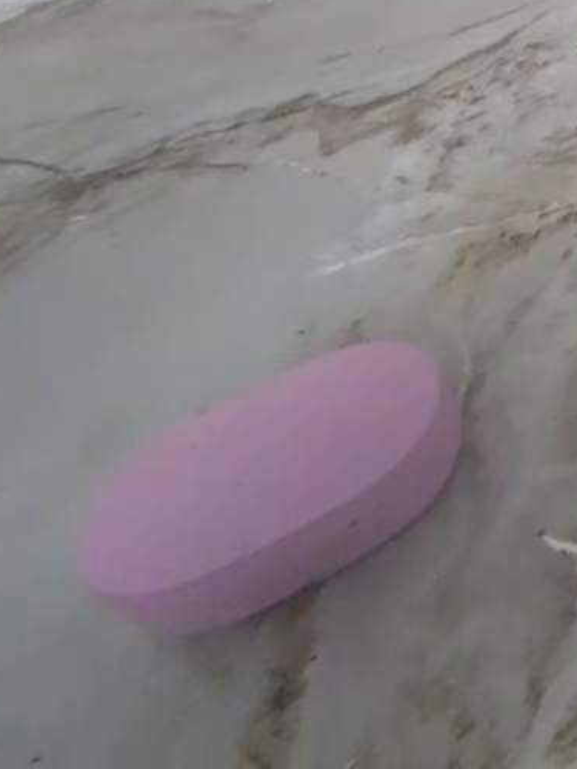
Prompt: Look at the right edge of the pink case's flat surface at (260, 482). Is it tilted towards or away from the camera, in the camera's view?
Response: Towards

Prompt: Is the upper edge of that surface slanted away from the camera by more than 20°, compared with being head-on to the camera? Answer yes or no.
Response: Yes

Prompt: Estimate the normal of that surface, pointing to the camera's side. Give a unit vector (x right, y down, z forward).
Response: [-0.37, -0.58, -0.73]

